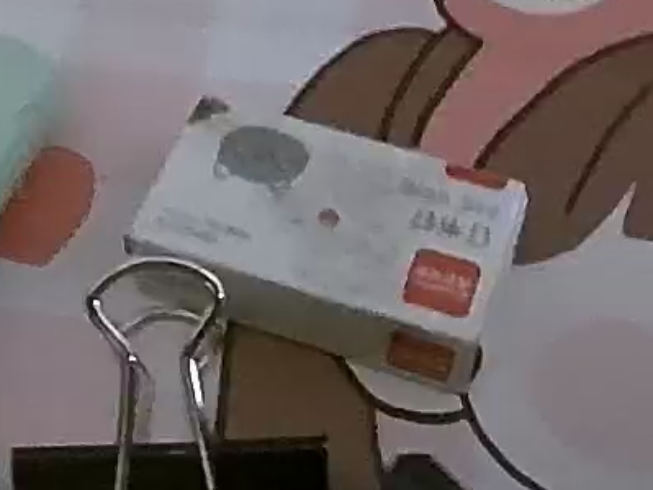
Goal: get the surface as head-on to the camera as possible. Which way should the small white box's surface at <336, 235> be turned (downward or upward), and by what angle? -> turn it down by 35 degrees
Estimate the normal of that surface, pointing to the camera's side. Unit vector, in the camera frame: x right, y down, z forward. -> (0.04, -0.56, -0.83)
